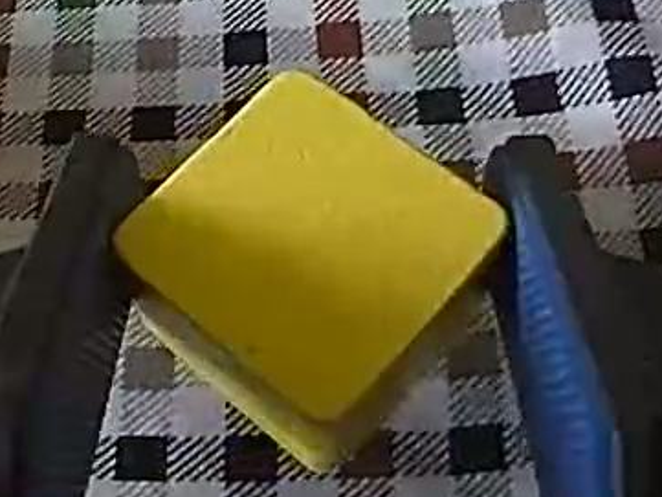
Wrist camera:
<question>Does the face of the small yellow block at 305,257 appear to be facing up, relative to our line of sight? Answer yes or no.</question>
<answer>Yes.</answer>
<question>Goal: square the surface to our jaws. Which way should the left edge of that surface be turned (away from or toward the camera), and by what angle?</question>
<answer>Turn it 2 degrees toward the camera.</answer>
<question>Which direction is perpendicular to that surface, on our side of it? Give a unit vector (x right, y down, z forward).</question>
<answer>[-0.02, -0.34, -0.94]</answer>
